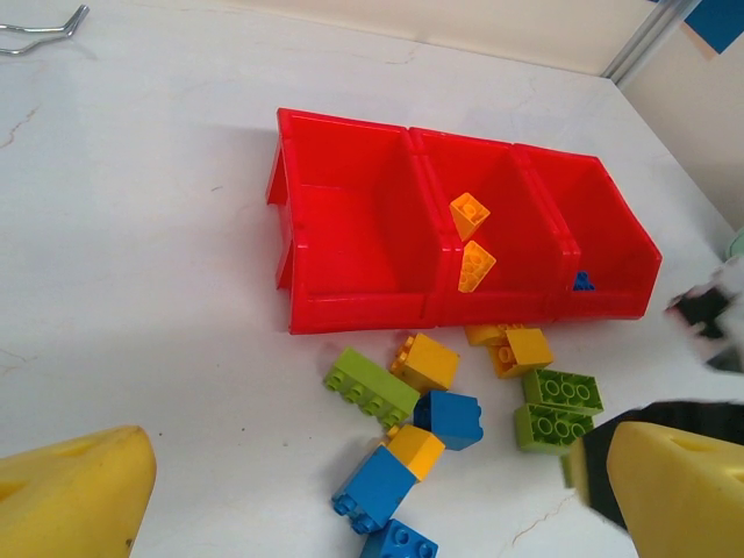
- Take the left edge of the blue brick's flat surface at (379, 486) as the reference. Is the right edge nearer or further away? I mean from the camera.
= further away
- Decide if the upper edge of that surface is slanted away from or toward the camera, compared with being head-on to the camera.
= away
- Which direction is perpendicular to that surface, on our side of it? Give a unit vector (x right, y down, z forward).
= x=0.30, y=-0.55, z=-0.78
